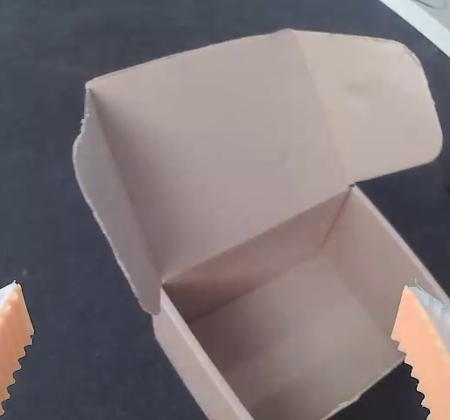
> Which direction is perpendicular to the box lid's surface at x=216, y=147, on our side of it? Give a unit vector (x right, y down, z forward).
[0.47, 0.06, -0.88]
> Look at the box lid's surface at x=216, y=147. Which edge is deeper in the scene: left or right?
right
